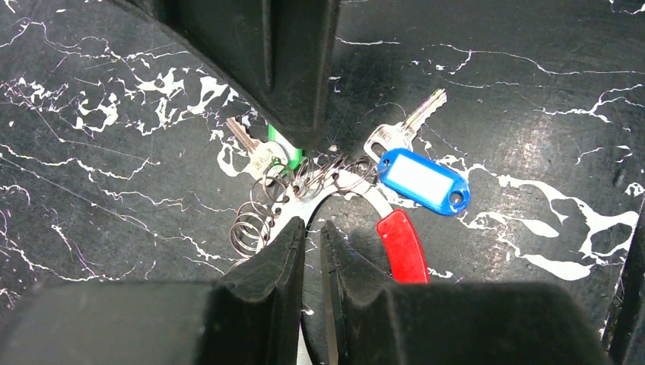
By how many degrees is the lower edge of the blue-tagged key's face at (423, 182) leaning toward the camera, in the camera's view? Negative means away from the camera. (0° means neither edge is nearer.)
9
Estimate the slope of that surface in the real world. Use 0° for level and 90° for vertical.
2 deg
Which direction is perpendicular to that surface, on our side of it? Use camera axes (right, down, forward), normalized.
(-0.22, -0.15, -0.97)
